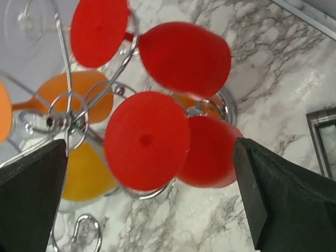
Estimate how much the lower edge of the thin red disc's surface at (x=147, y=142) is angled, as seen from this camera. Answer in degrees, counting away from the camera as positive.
-7

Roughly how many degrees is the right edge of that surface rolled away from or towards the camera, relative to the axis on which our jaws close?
Towards the camera by 27 degrees.

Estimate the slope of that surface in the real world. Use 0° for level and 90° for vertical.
11 degrees.

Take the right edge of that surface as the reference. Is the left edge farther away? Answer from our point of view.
Yes.

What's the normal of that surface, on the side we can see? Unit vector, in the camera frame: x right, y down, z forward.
x=-0.46, y=-0.15, z=-0.88

